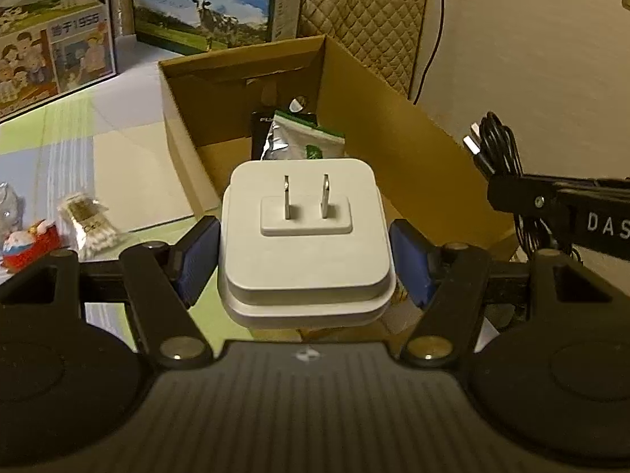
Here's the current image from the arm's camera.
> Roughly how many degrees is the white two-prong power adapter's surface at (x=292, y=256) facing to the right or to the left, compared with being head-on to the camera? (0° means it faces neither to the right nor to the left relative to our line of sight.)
0 degrees
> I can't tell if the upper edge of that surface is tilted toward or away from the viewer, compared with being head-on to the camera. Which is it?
away
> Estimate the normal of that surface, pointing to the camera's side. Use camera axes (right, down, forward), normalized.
(0.03, -0.54, -0.84)
